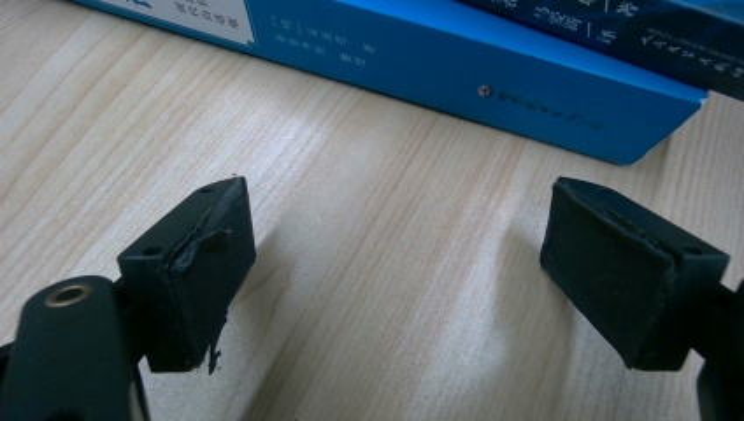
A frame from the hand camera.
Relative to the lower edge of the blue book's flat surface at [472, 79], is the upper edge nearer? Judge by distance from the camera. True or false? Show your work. Normal (right, down, forward): x=-0.34, y=0.83, z=-0.44
Result: True
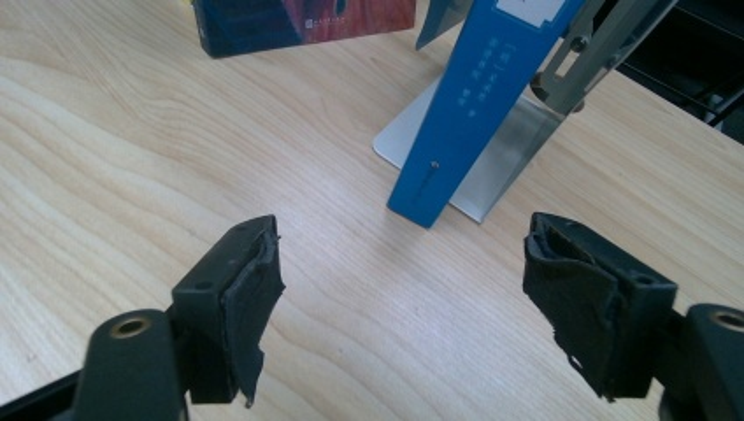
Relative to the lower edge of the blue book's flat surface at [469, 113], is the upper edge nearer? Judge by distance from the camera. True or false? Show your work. Normal (right, down, forward): x=-0.42, y=0.71, z=-0.56
Result: True
